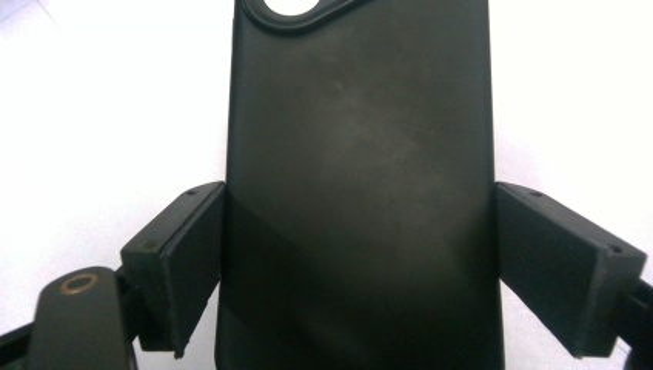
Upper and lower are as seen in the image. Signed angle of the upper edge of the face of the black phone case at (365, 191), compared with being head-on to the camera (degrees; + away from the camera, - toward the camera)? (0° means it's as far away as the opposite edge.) 5
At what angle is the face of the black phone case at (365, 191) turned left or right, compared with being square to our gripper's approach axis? left by 3°
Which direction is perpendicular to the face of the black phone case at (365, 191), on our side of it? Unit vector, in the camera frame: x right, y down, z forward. [-0.03, -0.11, -0.99]
